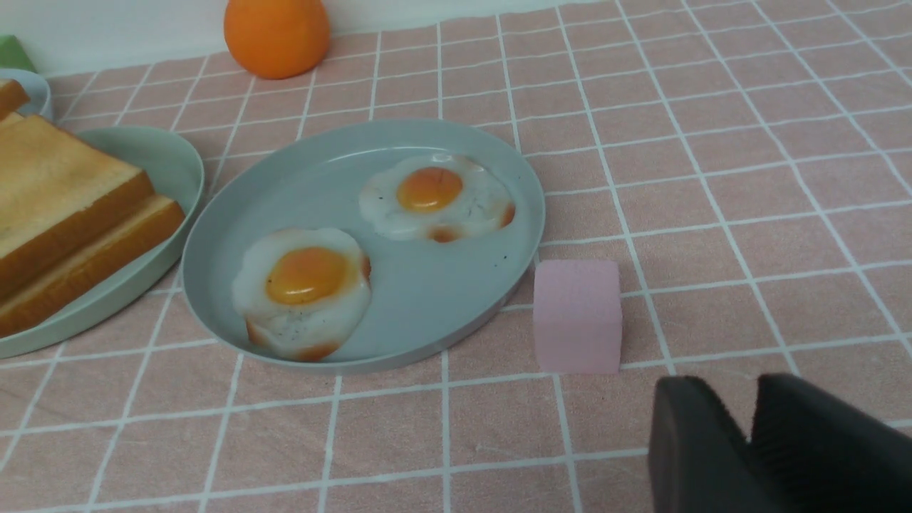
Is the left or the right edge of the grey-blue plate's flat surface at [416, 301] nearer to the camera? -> Right
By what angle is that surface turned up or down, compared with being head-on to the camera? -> Up by 39°
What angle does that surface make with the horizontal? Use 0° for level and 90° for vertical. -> 4°
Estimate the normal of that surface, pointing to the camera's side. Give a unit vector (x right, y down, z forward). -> [-0.10, -0.67, -0.74]
